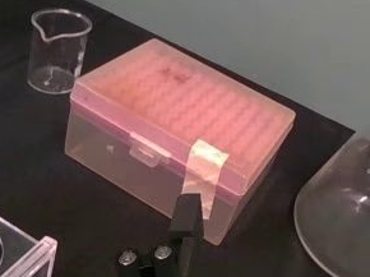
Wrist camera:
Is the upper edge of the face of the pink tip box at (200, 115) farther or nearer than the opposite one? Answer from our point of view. Farther.
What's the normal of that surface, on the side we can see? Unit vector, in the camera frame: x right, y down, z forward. x=0.22, y=-0.75, z=-0.62
